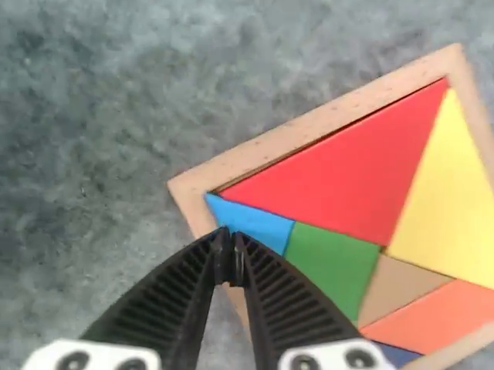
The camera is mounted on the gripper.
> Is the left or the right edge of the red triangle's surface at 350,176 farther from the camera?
the right edge
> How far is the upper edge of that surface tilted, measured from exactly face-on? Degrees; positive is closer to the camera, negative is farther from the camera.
7
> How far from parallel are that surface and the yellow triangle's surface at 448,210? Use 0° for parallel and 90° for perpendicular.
1°
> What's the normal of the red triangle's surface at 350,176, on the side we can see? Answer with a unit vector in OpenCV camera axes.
(0.11, 0.13, -0.98)
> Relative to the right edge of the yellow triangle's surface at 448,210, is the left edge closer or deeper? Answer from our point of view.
closer
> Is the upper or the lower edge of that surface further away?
the lower edge
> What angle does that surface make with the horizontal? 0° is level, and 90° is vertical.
2°
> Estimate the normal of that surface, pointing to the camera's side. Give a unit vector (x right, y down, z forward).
(0.12, 0.14, -0.98)
